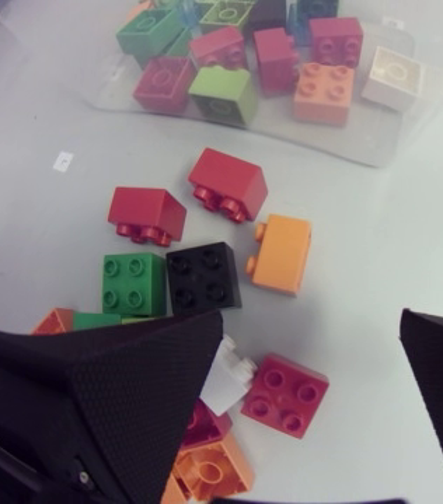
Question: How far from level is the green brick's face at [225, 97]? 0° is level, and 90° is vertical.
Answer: 83°

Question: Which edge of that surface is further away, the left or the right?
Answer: Left

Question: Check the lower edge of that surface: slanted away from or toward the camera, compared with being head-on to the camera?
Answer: Away

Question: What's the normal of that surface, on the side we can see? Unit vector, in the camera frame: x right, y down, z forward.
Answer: x=-0.31, y=0.95, z=0.01

